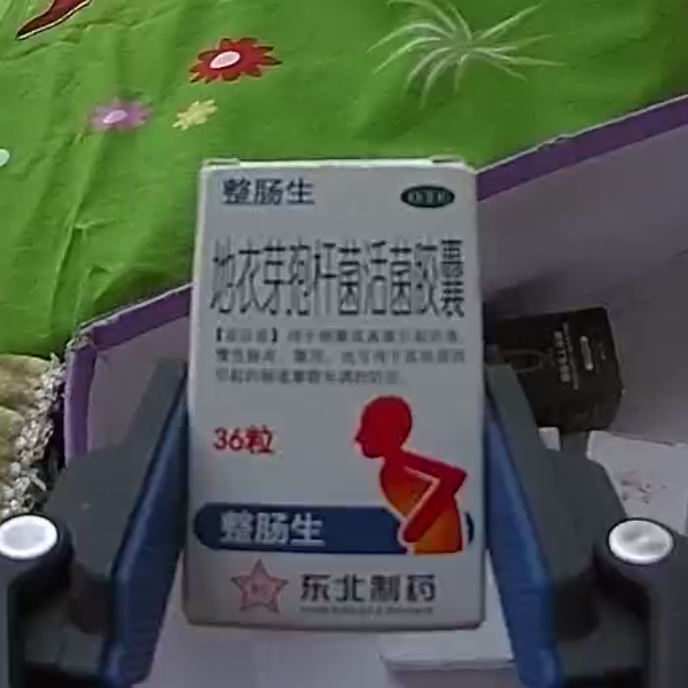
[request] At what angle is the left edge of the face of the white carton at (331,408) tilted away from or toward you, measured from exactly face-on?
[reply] away from me by 3 deg
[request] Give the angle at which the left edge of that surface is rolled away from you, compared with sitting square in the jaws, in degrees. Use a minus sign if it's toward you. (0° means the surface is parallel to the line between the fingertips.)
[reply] 3
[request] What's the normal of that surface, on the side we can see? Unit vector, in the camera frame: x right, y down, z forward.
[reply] (-0.04, -0.18, -0.98)
